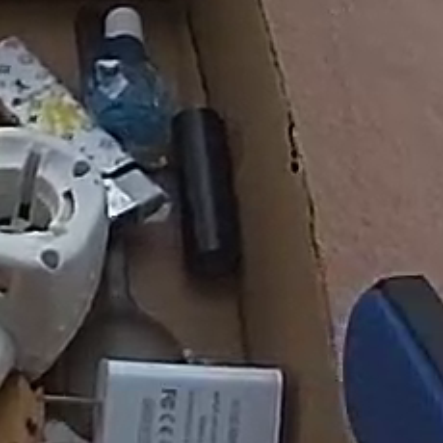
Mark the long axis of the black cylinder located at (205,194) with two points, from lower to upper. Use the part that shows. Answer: (218,284) and (191,104)
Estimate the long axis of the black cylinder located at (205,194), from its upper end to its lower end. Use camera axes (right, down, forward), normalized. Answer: x=0.14, y=0.90, z=-0.41
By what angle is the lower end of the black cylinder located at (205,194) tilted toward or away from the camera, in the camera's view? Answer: toward the camera by 26 degrees
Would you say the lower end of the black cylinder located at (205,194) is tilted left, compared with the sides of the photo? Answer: no
